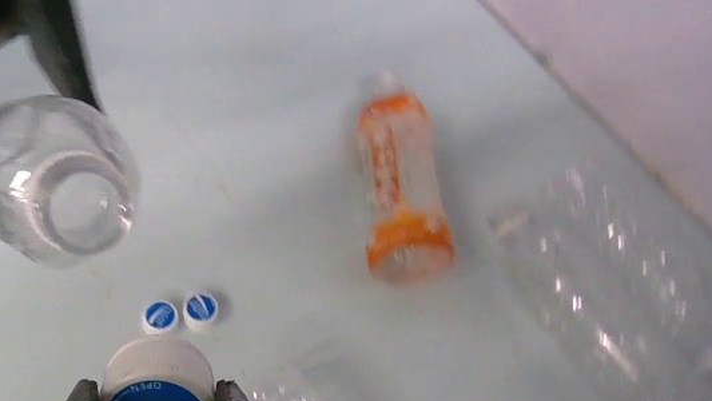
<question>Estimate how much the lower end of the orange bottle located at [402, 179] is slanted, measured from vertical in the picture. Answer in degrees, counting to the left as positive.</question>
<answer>-7</answer>
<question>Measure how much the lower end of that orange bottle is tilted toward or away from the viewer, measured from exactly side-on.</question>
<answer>toward by 39°</answer>
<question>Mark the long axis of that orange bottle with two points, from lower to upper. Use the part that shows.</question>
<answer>[415, 282] and [389, 72]</answer>
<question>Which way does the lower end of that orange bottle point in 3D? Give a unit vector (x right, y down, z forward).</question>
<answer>x=0.08, y=0.80, z=-0.59</answer>
